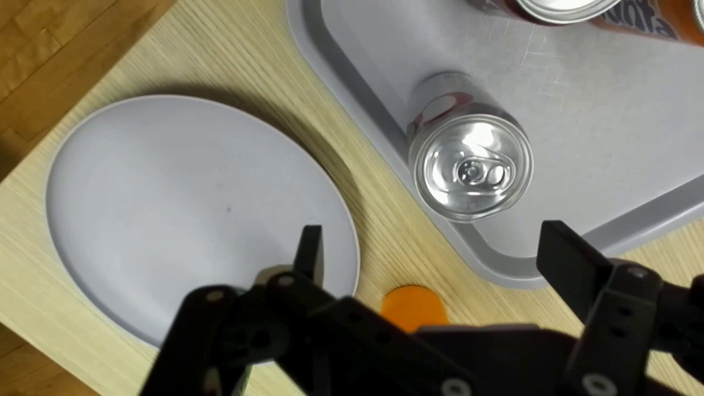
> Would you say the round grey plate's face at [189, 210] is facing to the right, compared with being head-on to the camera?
no
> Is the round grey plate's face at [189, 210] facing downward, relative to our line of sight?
yes
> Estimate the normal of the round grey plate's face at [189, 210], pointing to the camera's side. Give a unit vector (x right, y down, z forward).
x=-0.08, y=0.46, z=-0.88
